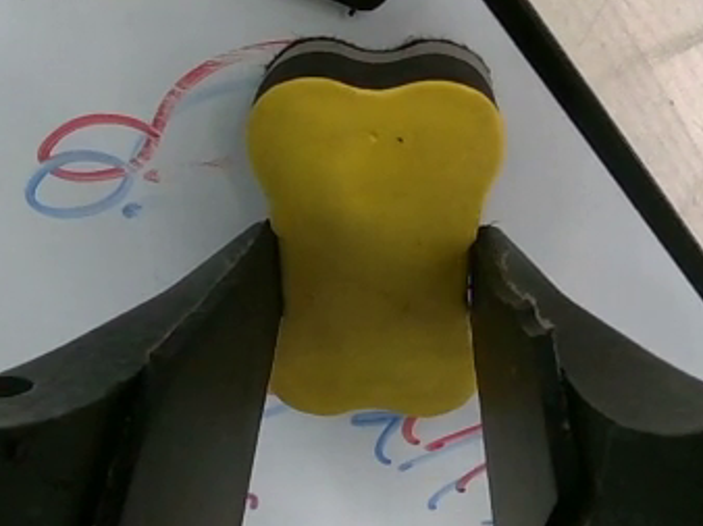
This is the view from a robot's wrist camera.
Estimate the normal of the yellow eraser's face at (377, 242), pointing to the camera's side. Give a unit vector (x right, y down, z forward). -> x=-0.06, y=0.58, z=-0.81
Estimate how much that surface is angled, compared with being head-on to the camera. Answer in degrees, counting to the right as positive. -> -2
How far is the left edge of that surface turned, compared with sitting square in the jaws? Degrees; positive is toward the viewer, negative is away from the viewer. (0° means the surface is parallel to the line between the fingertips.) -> 0
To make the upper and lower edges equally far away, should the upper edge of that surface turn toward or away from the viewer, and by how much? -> Turn it 34° away from the viewer.
